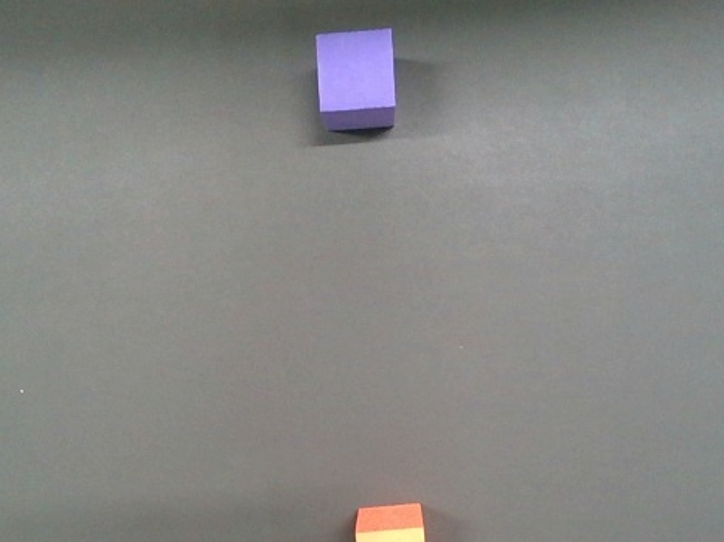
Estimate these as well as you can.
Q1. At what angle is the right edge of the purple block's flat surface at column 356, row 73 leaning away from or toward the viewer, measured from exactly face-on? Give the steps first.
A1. Normal (right, down, forward): x=-0.04, y=-0.01, z=-1.00
Result: Toward the viewer by 3°.

